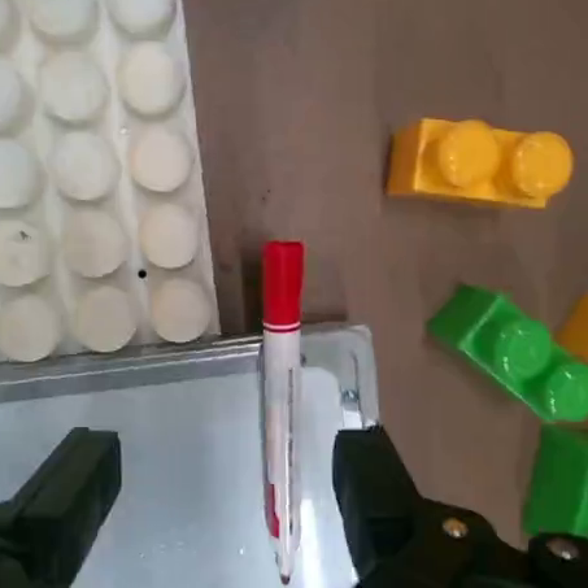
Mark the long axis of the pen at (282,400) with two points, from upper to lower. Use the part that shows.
(281,241) and (283,583)
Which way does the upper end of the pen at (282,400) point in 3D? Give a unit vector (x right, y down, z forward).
[0.00, -0.94, -0.35]
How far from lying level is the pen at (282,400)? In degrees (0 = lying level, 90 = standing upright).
8 degrees
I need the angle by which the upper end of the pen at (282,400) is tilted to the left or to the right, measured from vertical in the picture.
0 degrees
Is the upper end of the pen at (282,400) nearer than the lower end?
yes
